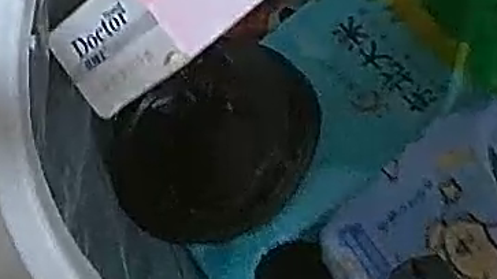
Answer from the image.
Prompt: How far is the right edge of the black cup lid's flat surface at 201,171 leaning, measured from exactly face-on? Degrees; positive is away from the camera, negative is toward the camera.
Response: -14

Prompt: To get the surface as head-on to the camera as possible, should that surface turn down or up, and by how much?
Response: Turn it up by 15°

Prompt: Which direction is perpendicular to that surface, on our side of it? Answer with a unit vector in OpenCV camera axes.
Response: (-0.17, 0.21, -0.96)

